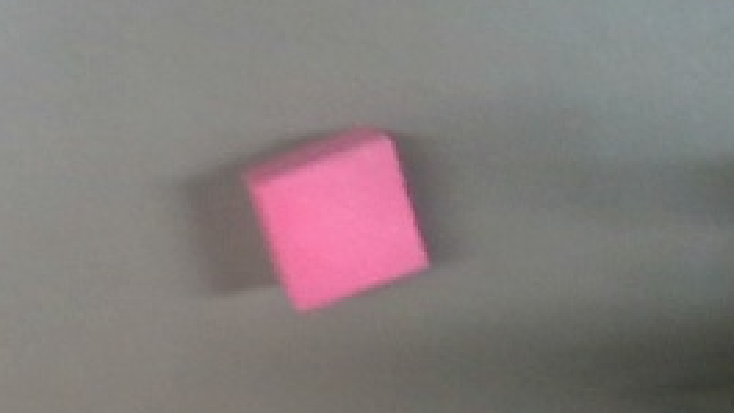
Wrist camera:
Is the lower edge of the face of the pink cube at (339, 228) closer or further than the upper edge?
Further
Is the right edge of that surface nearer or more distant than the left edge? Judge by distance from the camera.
More distant
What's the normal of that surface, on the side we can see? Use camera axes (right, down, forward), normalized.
(0.18, 0.13, -0.98)
